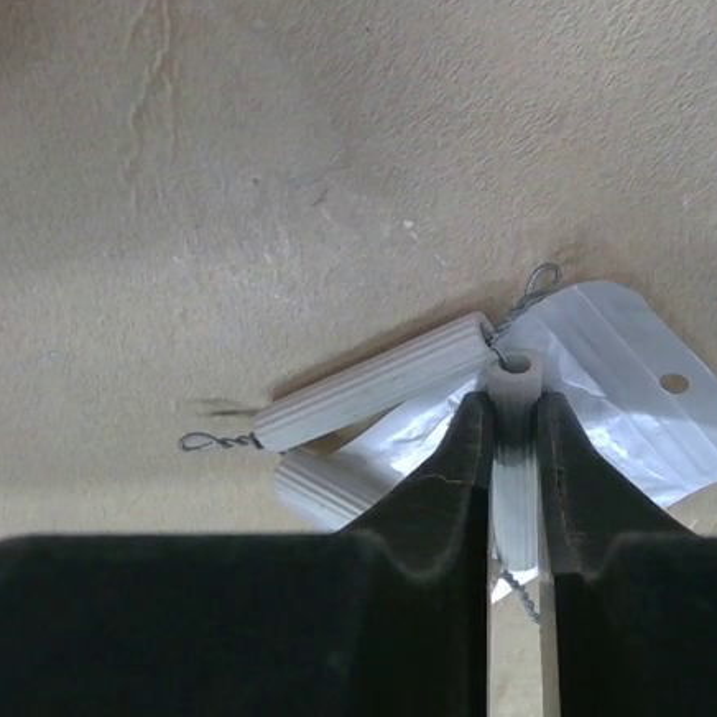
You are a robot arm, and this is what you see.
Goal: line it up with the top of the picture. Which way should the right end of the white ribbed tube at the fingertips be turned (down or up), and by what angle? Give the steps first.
Ends: right (492, 331); left (258, 439)
Result: turn it 25° down
